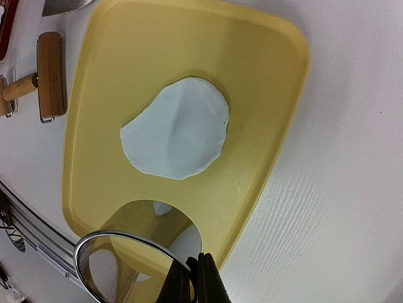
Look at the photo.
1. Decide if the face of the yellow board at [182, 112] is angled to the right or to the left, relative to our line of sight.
Left.
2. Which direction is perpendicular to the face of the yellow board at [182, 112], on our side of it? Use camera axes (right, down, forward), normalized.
(-0.24, 0.21, -0.95)
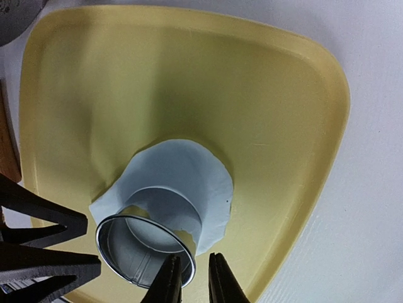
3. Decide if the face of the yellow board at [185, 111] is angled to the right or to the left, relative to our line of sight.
Left.
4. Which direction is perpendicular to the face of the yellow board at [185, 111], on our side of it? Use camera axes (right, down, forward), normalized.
(-0.15, 0.27, -0.95)
